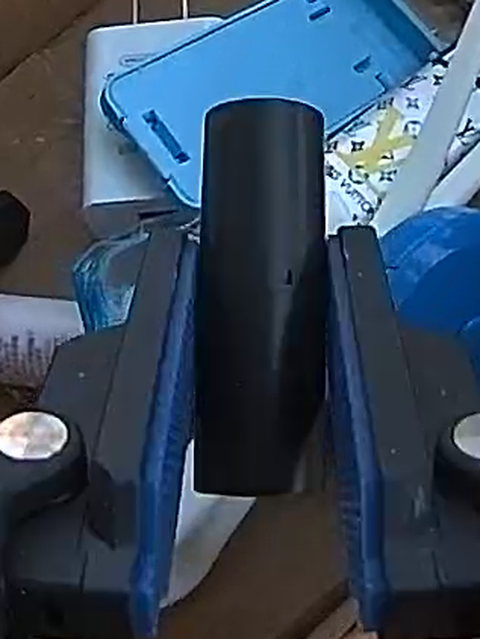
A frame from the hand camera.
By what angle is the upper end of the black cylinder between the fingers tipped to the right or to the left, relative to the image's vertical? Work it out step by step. Ends: upper <276, 98>; lower <253, 497>
Result: Right by 3°.
